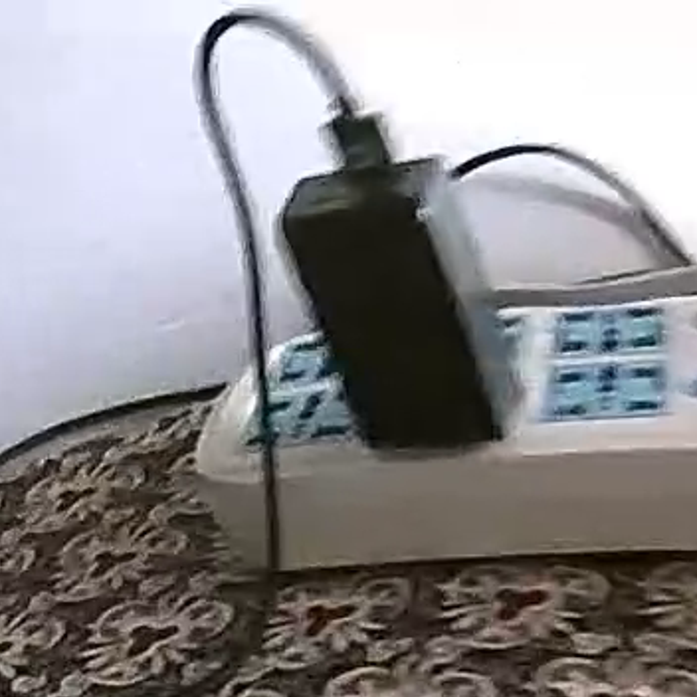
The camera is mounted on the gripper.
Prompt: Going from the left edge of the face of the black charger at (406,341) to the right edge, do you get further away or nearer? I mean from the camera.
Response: Nearer

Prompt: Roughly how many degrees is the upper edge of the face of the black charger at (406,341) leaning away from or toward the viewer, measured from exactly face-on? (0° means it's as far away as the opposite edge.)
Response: 26 deg toward

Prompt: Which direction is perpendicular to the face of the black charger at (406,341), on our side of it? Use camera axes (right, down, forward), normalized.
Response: (-0.16, 0.43, -0.89)

